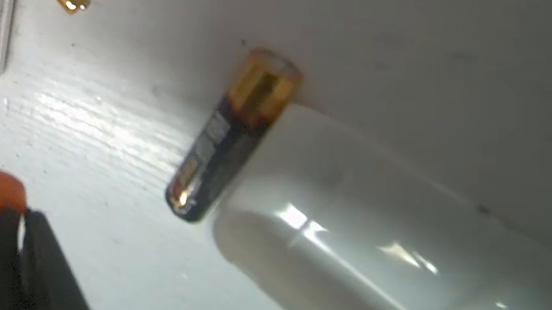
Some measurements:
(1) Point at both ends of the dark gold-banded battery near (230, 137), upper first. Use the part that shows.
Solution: (284, 58) and (176, 214)
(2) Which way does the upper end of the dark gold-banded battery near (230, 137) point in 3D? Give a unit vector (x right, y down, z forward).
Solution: (0.54, -0.71, -0.45)
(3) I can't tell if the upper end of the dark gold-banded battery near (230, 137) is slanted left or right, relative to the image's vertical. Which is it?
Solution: Right.
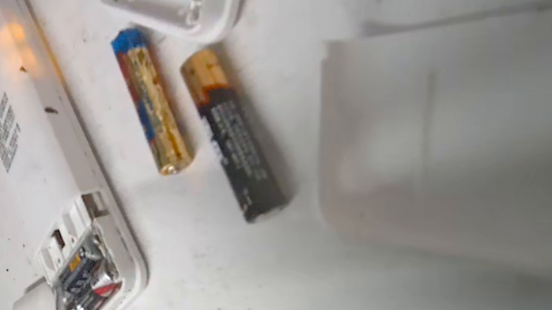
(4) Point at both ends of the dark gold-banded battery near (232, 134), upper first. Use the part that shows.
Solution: (196, 53) and (267, 214)
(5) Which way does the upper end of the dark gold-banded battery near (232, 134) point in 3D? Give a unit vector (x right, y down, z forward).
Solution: (-0.42, -0.87, 0.26)
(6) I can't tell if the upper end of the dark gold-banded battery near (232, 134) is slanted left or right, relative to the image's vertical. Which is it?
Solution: Left.
